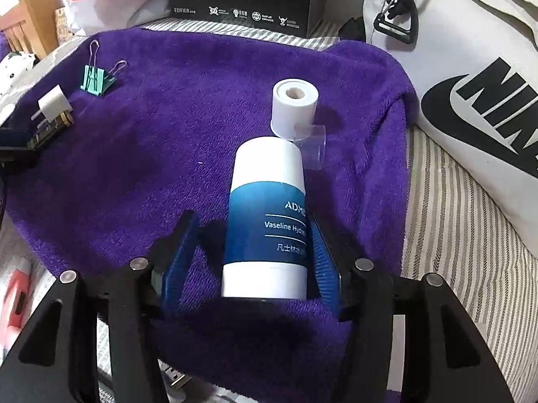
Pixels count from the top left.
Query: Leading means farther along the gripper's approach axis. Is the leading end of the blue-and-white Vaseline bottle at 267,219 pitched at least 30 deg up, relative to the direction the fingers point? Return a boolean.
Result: True
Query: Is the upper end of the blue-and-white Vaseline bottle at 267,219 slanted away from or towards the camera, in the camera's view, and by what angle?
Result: 25 deg away from the camera.
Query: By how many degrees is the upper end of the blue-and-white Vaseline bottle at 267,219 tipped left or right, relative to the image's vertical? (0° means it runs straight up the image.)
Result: 4 deg right.
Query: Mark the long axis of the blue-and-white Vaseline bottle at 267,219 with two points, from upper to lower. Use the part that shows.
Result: 273,137 and 261,300
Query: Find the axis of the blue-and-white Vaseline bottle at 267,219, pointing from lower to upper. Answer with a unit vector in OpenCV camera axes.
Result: x=0.06, y=-0.90, z=0.44
